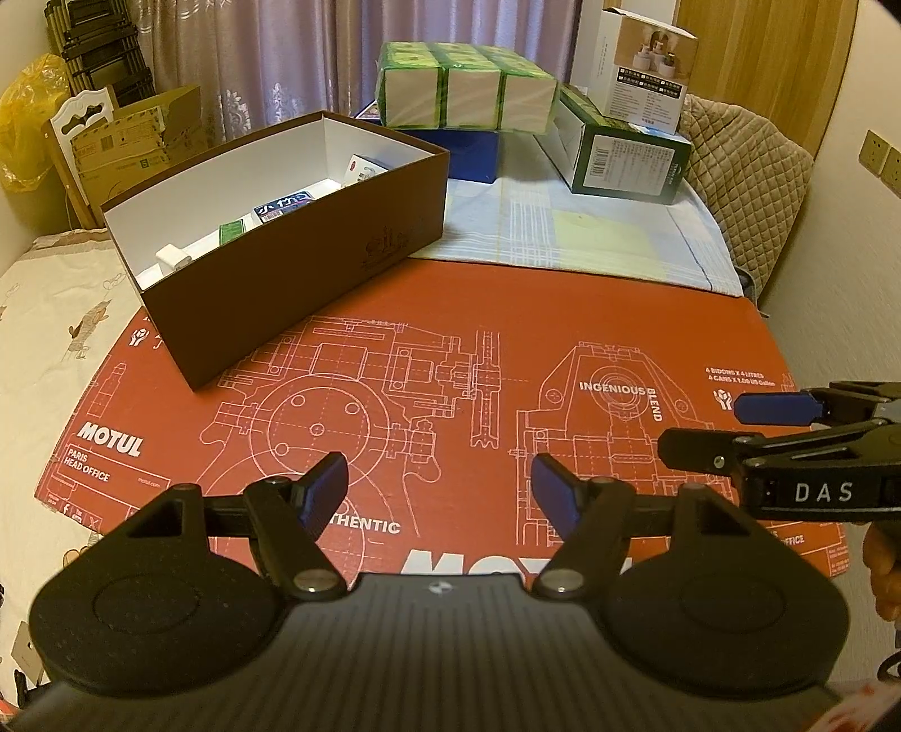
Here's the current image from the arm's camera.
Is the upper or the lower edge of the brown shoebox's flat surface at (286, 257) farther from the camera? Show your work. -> Normal (right, down, forward): [0.74, 0.55, -0.38]
Result: the lower edge
